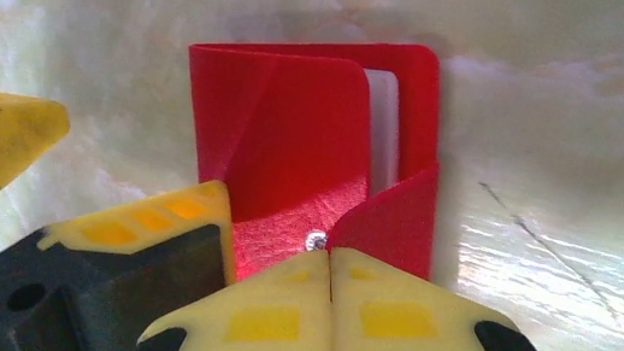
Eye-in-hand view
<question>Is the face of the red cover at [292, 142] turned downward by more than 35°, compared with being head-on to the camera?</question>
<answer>nope</answer>
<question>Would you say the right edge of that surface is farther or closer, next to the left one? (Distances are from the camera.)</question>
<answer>closer</answer>
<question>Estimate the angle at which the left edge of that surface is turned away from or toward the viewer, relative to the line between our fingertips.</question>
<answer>away by 33°</answer>
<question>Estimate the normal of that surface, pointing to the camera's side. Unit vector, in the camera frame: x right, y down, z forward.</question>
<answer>(-0.57, 0.28, -0.77)</answer>
